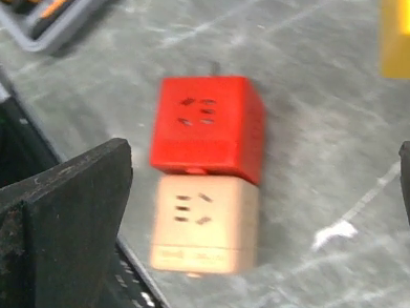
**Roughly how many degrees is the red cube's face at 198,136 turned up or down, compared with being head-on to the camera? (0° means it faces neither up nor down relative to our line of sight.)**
17° up

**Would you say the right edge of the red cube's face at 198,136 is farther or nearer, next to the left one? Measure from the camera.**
Nearer

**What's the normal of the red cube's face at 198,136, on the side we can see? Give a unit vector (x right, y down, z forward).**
(-0.33, -0.24, -0.91)

